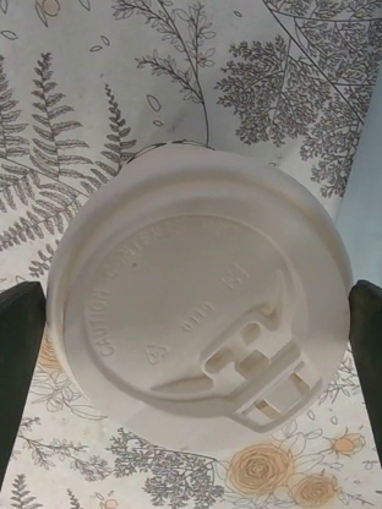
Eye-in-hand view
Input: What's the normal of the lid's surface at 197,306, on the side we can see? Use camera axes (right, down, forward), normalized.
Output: x=-0.03, y=0.30, z=-0.95
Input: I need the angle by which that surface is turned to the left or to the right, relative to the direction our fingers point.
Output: Left by 1 deg.
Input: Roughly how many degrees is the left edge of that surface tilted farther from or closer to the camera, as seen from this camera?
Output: Farther by 1 deg.
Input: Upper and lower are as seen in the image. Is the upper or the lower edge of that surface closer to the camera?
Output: Upper.
